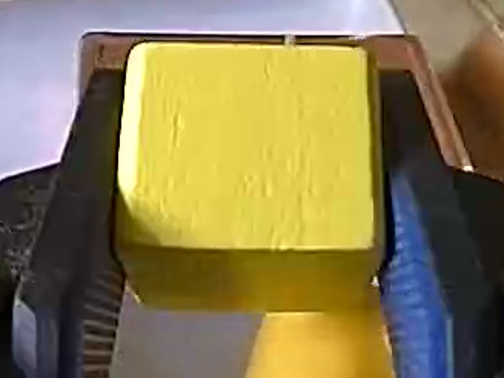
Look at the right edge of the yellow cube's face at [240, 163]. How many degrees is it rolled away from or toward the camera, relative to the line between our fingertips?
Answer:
0 deg
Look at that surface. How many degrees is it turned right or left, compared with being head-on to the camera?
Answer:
0 deg
